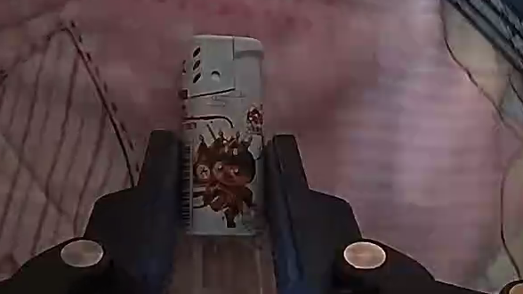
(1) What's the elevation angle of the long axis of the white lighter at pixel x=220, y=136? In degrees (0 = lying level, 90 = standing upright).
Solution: 0°
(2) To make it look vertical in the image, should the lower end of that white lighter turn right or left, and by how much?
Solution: turn it right by 1°
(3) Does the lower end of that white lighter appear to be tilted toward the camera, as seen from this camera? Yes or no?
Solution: yes
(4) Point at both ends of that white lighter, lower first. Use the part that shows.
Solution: x=218, y=236 and x=222, y=35
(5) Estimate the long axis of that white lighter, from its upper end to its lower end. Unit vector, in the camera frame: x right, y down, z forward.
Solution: x=0.01, y=0.98, z=-0.20
